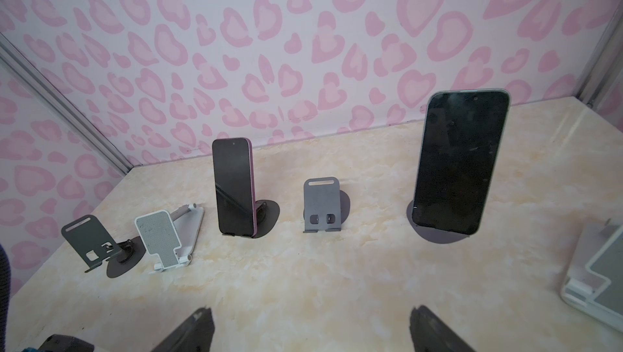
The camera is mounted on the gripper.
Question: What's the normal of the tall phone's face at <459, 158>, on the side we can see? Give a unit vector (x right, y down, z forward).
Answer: [-0.46, 0.20, -0.86]

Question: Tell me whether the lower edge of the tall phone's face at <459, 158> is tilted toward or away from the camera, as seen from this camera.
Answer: away

